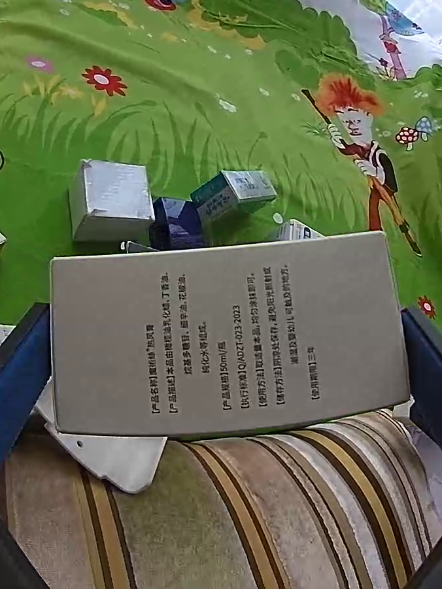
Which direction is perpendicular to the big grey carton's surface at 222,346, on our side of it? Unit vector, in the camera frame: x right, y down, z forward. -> (0.01, -0.16, -0.99)
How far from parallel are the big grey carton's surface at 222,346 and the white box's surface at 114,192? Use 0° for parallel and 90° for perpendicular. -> 33°
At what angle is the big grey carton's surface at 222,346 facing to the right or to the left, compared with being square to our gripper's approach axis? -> to the right by 1°
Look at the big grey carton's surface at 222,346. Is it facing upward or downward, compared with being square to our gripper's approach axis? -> upward
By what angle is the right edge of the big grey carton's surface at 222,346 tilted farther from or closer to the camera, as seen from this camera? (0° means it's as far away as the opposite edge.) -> farther from the camera by 1°
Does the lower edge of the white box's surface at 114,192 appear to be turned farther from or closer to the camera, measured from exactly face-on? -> closer to the camera
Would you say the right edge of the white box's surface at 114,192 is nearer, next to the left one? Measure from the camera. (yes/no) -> no
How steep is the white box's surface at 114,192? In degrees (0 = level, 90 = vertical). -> 1°
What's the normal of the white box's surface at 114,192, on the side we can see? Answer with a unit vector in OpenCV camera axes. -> (0.53, -0.32, -0.79)
